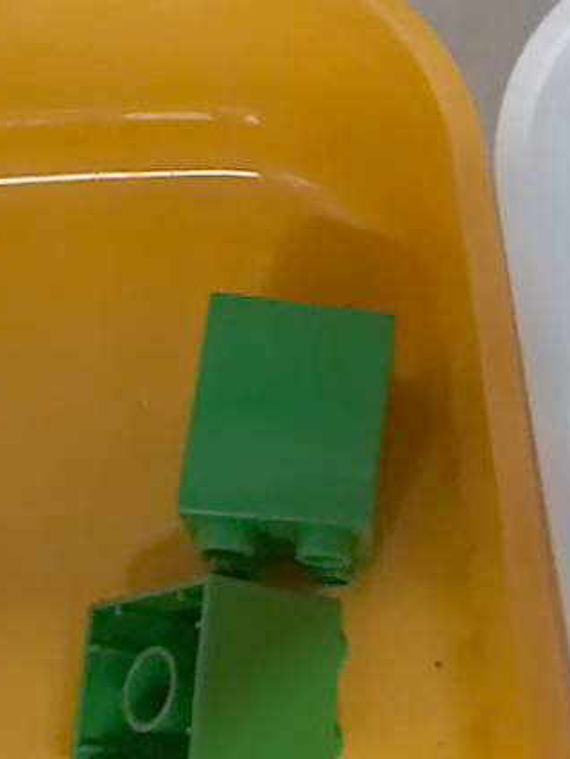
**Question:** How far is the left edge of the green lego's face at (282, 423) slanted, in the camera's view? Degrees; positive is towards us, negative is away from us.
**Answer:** -6

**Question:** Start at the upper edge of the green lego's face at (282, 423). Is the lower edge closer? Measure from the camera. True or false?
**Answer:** True.

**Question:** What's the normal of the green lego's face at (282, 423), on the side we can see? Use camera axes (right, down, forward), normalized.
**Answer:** (-0.10, -0.36, -0.93)

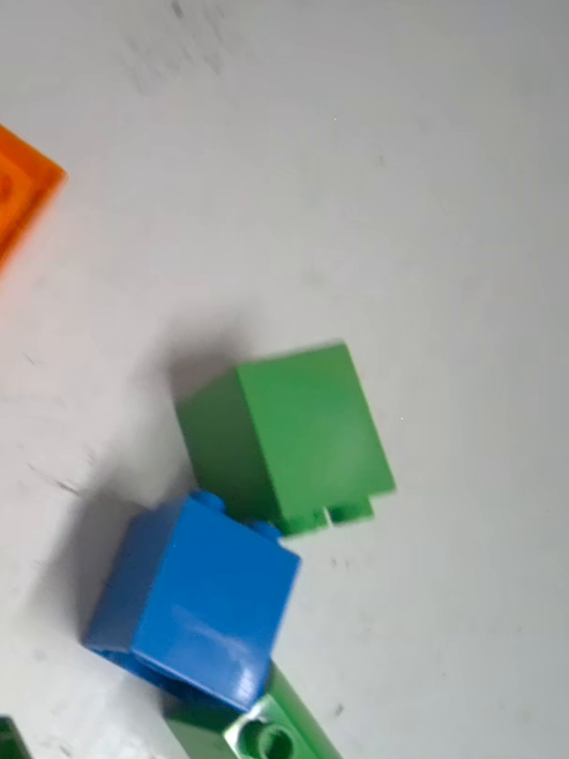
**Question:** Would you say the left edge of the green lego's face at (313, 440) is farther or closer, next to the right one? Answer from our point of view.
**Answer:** Closer.

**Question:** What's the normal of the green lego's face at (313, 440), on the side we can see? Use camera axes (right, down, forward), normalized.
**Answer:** (0.53, -0.32, -0.78)

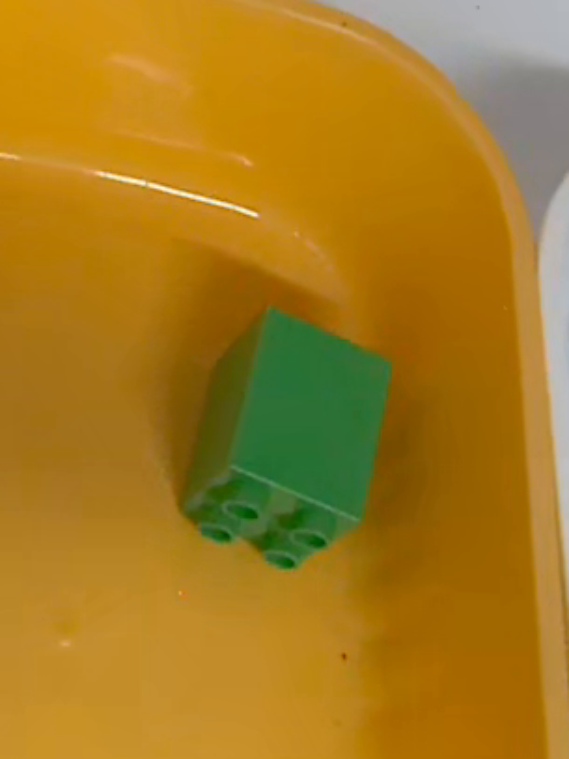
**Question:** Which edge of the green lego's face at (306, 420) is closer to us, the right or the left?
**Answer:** Left.

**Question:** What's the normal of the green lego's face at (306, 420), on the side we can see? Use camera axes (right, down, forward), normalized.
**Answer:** (0.37, -0.38, -0.85)

